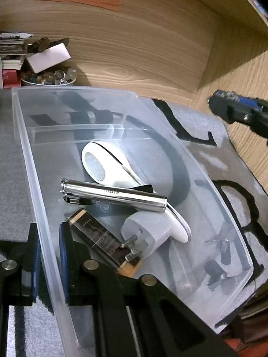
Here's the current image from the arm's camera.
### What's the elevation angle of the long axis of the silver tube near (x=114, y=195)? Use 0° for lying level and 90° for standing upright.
14 deg

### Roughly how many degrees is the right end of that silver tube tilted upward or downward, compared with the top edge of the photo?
10 deg down

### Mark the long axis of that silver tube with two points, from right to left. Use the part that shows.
(x=167, y=204) and (x=60, y=185)

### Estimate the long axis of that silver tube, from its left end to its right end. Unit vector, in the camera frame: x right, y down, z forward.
x=0.99, y=0.16, z=0.02

